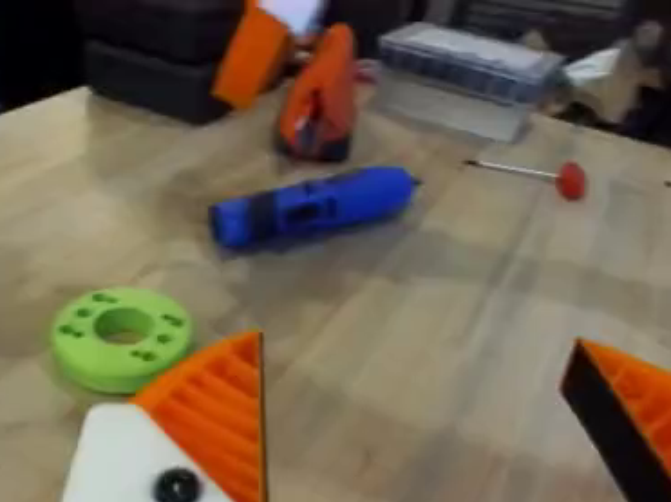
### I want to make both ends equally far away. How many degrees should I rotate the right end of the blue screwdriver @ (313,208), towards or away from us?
turn it towards us by 32°

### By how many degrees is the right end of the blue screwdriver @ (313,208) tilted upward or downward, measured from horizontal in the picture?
upward by 13°

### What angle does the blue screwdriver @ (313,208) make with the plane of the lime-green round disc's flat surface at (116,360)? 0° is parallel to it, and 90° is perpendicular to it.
1°

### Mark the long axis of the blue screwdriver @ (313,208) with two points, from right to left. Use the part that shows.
(419,183) and (211,231)

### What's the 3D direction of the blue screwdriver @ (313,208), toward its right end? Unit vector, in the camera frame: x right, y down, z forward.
[0.82, -0.21, 0.54]

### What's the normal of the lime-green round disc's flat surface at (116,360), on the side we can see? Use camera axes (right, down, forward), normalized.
[0.15, -0.84, -0.51]

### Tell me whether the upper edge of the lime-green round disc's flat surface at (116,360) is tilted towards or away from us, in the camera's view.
away from us

